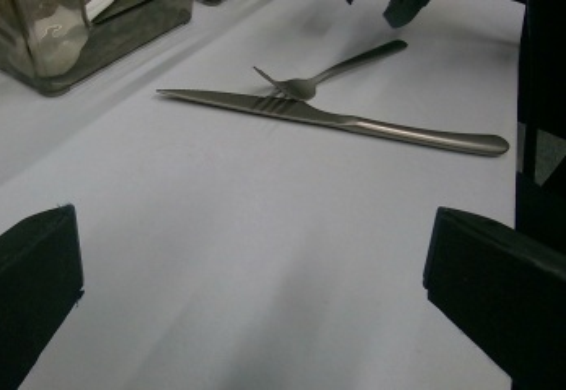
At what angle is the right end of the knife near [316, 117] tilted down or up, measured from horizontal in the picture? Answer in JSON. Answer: {"direction": "down", "degrees": 11}
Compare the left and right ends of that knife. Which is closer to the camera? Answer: Left.
